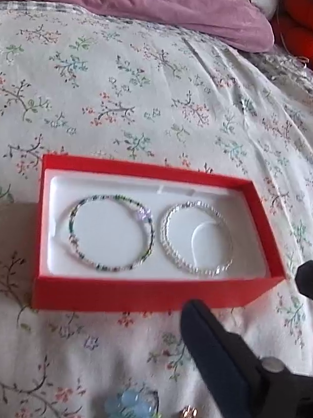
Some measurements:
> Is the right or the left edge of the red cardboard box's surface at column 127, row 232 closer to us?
the left edge
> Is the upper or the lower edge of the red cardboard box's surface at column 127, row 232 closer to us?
the lower edge
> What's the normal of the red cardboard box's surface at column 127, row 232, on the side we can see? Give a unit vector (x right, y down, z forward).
(0.40, -0.53, -0.75)
